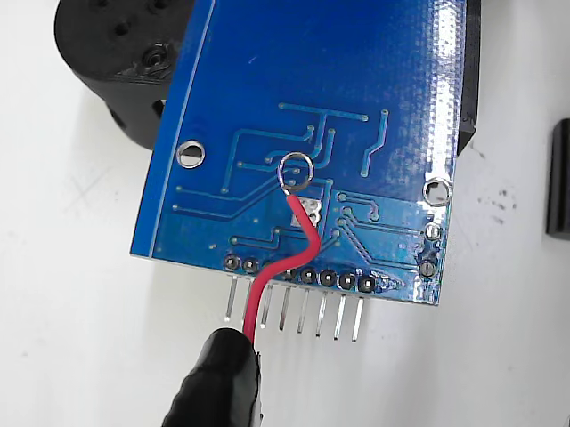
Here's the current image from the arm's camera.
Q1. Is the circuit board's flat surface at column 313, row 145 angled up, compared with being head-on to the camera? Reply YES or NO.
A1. YES

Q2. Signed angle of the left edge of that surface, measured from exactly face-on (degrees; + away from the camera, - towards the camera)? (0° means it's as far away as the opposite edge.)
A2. 1

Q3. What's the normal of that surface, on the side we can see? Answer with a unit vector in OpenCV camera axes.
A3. (-0.05, -0.23, -0.97)

